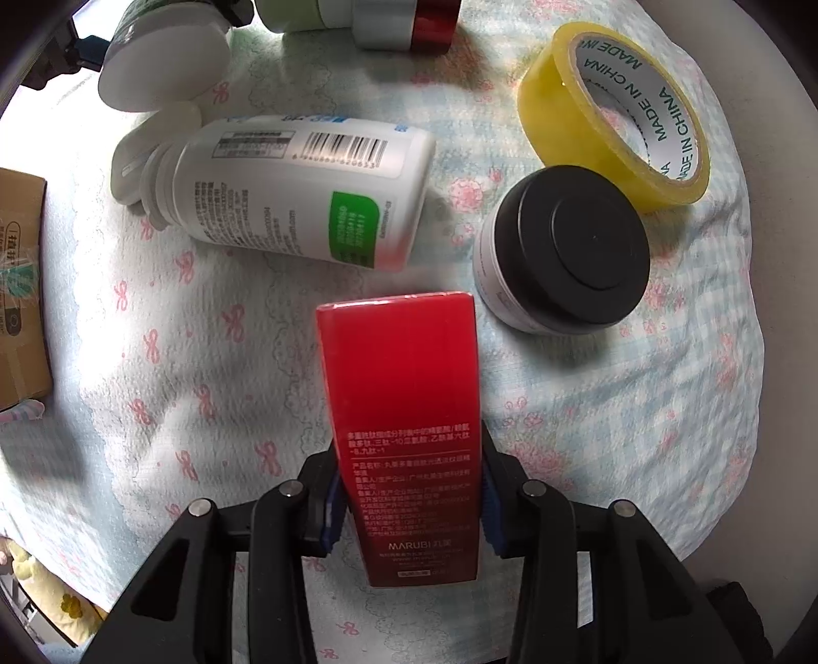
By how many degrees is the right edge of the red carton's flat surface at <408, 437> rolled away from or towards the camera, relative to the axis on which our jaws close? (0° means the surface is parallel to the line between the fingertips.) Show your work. Normal (right, down, forward): (0.00, 0.10, -1.00)
Line between the fingertips: (1.00, 0.00, 0.00)
Result: 0°
